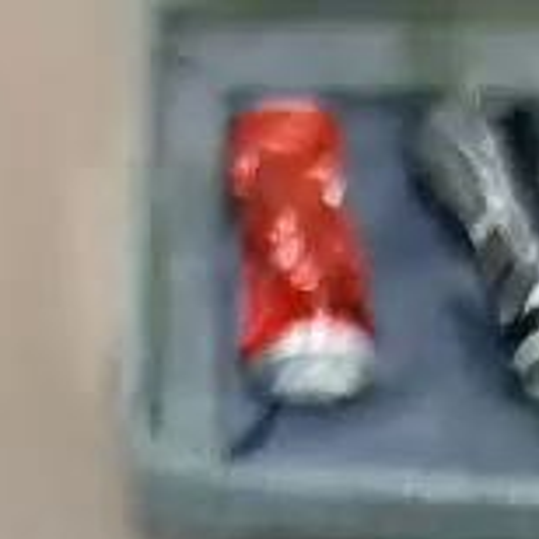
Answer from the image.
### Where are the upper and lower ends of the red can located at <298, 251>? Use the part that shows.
<280, 97> and <313, 405>

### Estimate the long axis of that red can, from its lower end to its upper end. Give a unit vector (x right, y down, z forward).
x=-0.07, y=-0.86, z=0.51

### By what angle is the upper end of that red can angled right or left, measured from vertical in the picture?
Left by 6°

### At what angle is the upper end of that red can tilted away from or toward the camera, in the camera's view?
Away by 32°

